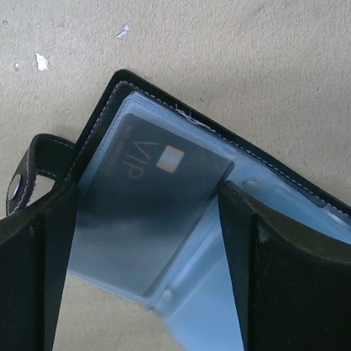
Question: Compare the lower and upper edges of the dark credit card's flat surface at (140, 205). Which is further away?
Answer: the lower edge

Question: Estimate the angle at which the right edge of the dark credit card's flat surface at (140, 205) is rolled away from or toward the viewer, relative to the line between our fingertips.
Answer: toward the viewer by 1°

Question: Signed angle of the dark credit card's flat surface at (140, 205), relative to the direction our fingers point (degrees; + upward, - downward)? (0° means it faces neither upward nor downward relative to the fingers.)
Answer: 29

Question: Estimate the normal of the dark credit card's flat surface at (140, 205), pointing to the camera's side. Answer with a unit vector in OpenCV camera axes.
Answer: [0.05, 0.44, -0.90]

